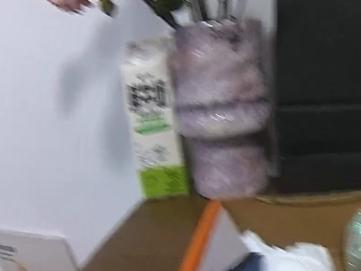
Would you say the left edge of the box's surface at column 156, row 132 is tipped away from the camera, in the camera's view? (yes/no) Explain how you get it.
Normal (right, down, forward): (-0.17, 0.24, -0.96)
Result: yes
